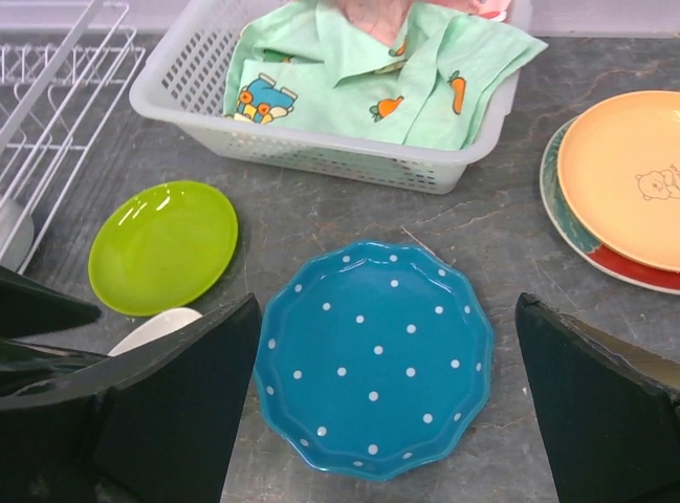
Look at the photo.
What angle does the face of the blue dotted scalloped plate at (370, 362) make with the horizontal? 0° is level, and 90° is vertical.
1 degree
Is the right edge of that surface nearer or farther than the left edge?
Nearer
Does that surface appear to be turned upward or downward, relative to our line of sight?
Upward
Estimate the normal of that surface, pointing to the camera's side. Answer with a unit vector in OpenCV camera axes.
(-0.19, -0.46, -0.86)
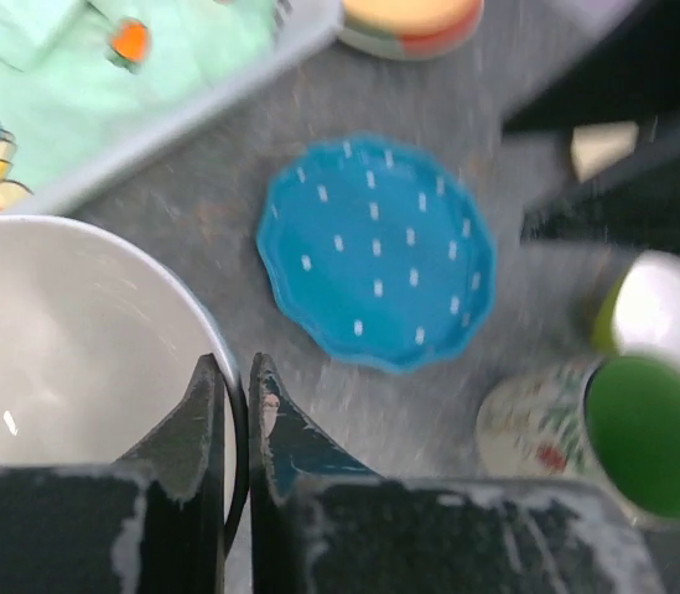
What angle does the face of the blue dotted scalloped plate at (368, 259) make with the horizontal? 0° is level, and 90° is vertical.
1 degree
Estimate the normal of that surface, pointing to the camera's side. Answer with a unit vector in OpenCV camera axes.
(0.35, -0.30, -0.89)
